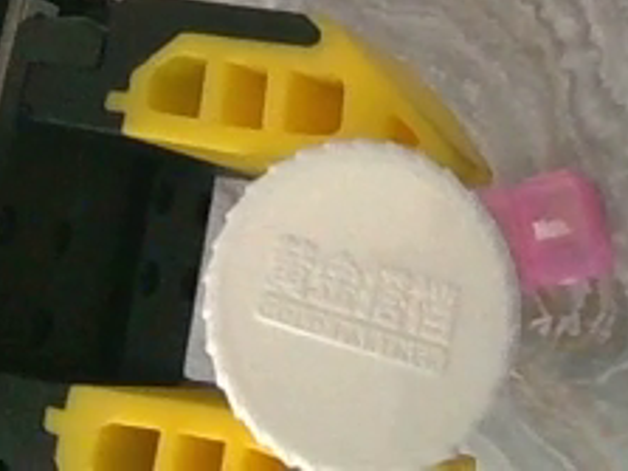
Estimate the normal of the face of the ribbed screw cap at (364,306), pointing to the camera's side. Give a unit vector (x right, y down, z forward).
[-0.09, -0.06, -0.99]
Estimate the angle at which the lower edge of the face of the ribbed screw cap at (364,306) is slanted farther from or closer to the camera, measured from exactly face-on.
0°
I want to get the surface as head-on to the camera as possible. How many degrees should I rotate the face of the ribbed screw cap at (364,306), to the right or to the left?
turn it 3° right
